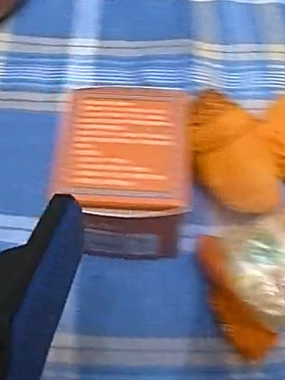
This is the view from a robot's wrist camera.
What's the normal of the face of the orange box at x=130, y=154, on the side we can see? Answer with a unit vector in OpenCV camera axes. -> (0.00, -0.44, -0.90)
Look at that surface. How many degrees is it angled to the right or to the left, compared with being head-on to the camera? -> Left by 1°.
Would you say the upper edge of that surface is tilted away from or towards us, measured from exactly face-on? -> Away.
